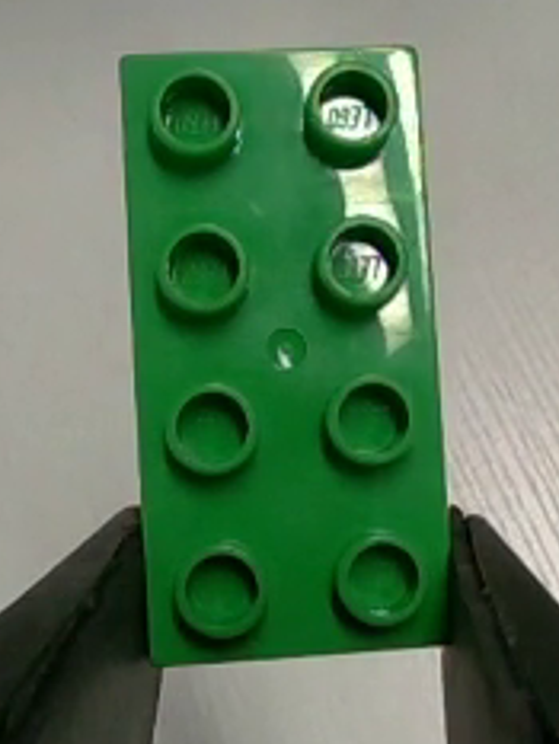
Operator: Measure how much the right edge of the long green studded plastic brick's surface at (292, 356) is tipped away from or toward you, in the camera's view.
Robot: 2 degrees away from me
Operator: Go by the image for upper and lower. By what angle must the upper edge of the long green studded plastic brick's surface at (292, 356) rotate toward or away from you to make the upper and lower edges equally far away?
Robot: Turn it 7 degrees toward me
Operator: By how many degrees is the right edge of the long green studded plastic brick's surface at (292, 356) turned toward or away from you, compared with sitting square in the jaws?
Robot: 5 degrees away from me
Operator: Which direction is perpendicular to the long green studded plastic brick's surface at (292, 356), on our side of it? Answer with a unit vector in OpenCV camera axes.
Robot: [0.02, -0.12, -0.99]
